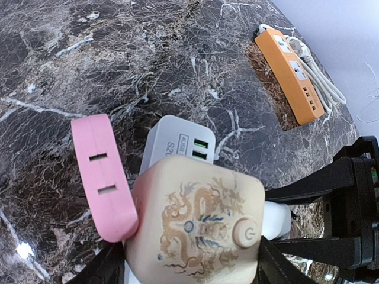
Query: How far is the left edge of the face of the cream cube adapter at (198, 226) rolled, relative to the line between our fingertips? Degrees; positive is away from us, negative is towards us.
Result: -23
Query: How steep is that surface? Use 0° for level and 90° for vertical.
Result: 3 degrees
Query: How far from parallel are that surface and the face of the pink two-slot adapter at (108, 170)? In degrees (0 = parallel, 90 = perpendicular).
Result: 3 degrees
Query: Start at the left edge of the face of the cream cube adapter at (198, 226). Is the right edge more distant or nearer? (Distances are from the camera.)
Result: More distant
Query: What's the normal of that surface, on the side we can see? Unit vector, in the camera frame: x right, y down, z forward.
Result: x=0.39, y=-0.31, z=-0.87
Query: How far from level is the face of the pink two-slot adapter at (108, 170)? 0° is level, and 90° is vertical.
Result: 6 degrees
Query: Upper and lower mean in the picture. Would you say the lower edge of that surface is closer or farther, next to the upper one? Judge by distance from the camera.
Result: Closer
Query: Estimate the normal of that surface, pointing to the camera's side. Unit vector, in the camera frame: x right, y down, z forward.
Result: x=0.37, y=-0.35, z=-0.86
